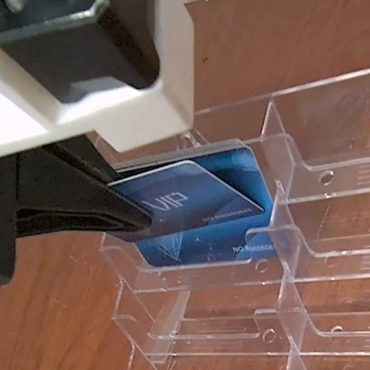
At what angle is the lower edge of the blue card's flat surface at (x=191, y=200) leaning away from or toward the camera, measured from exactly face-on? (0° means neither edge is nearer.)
46° away from the camera.
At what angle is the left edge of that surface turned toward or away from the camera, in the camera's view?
5° away from the camera.
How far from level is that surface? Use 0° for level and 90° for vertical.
89°.
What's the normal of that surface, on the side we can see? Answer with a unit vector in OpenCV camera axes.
[-0.07, 0.70, -0.71]
